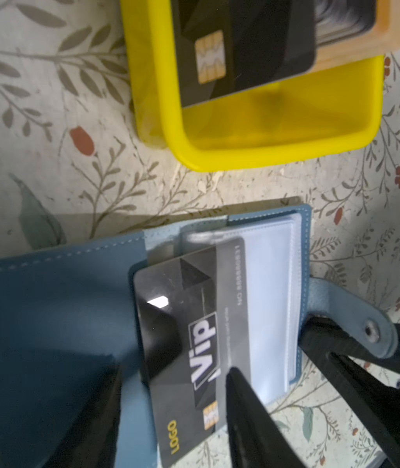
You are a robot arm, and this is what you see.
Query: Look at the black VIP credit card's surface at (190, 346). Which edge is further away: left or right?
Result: The right edge.
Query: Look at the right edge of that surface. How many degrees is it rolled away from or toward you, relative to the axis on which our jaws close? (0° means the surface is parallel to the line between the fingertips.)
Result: 28 deg away from me.
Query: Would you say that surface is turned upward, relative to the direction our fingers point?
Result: Yes.
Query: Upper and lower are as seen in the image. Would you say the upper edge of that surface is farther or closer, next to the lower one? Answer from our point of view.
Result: Closer.
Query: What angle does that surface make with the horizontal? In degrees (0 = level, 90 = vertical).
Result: 1 deg.
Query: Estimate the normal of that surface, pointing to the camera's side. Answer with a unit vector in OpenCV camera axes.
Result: [0.56, 0.16, -0.81]
